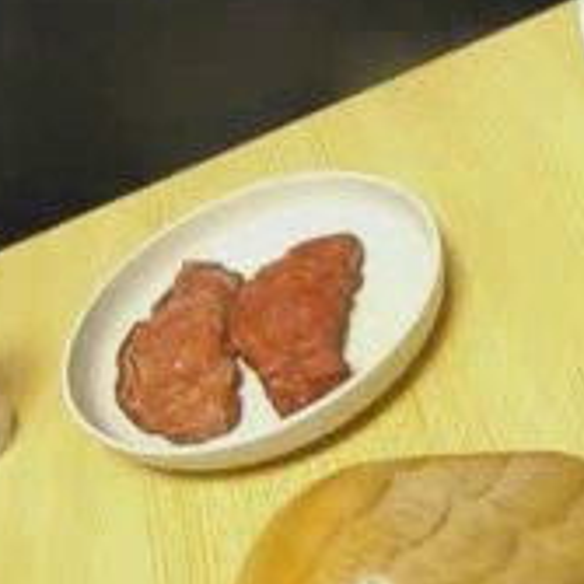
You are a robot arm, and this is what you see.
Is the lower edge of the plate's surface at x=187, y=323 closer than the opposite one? Yep
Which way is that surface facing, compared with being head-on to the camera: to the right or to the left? Left
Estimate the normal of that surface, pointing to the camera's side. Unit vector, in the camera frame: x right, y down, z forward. [-0.42, -0.67, -0.61]
